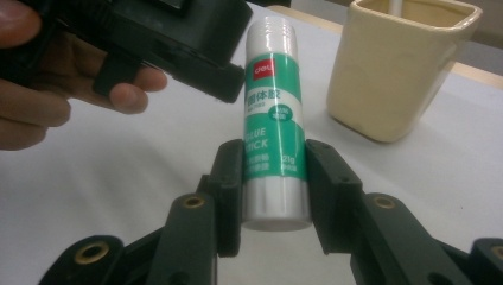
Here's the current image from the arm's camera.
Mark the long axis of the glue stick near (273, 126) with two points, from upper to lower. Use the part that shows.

(270, 16) and (276, 231)

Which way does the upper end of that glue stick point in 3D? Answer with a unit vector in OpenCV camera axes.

x=0.02, y=-0.89, z=0.45

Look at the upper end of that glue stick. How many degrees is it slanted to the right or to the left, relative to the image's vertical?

To the left by 1 degree.

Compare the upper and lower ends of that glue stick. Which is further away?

The upper end.

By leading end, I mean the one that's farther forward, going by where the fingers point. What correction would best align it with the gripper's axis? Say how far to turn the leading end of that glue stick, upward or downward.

Turn it downward by 46 degrees.

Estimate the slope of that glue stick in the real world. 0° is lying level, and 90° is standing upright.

19 degrees.

